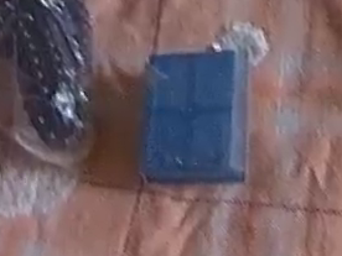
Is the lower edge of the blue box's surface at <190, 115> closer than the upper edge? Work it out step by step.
Normal (right, down, forward): x=-0.24, y=-0.23, z=-0.94
Result: yes

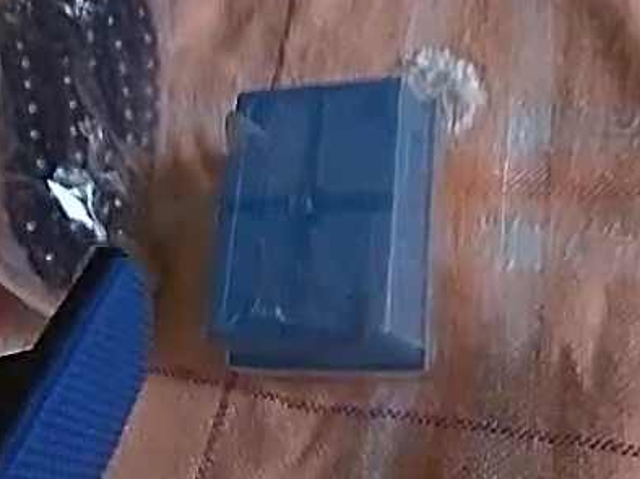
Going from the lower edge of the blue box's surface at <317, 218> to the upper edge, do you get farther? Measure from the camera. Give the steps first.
Normal (right, down, forward): x=-0.32, y=-0.36, z=-0.88
Result: yes

